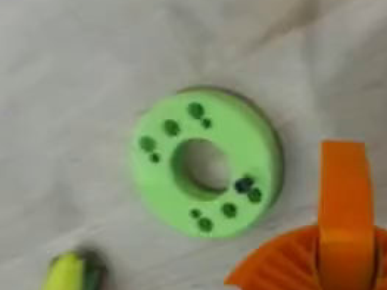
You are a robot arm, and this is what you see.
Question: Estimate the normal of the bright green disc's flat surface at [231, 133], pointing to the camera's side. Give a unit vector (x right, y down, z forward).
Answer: (-0.40, 0.23, -0.89)

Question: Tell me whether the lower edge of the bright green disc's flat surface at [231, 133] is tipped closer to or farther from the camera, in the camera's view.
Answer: farther

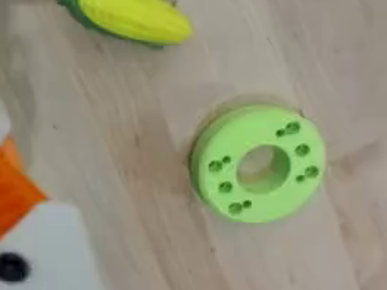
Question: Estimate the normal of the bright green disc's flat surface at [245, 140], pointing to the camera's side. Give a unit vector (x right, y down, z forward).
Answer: (0.41, 0.30, -0.86)

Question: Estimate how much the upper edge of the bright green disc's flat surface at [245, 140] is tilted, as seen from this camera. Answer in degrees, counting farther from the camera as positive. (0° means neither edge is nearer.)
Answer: -19

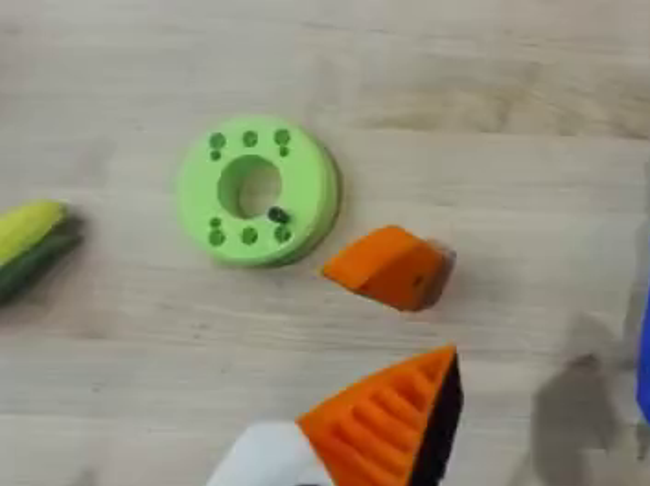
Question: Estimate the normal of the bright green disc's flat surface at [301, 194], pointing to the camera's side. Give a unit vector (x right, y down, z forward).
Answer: (-0.39, -0.21, -0.90)

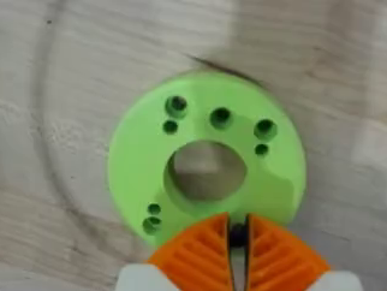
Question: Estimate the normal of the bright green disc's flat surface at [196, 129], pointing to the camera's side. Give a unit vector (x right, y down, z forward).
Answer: (-0.09, 0.29, -0.95)

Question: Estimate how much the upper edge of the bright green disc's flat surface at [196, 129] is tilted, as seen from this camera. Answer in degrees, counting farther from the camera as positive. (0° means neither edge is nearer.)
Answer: -15

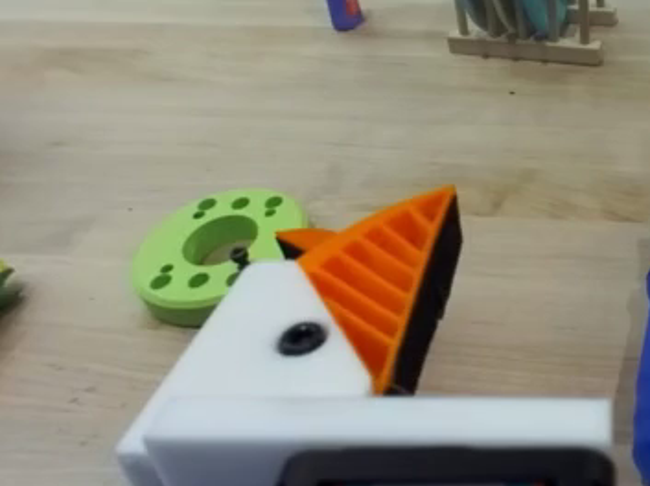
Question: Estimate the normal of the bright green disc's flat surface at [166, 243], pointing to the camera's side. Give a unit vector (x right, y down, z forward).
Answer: (-0.26, -0.69, -0.67)

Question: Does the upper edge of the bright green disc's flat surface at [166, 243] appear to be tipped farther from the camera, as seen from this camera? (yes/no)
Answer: yes

